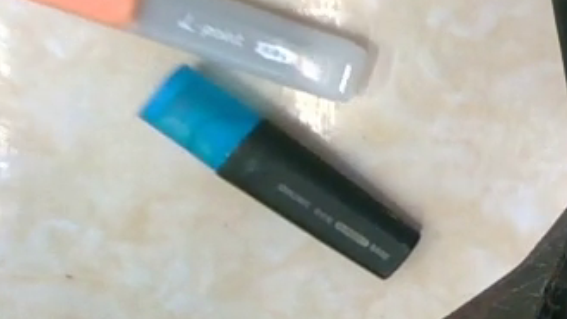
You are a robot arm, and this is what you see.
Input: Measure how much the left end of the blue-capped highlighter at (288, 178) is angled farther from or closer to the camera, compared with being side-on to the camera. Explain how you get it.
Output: Ends: left (159, 87); right (404, 259)
Axis, right to left (right, down, forward): (-0.78, -0.62, 0.04)
Result: 1° farther
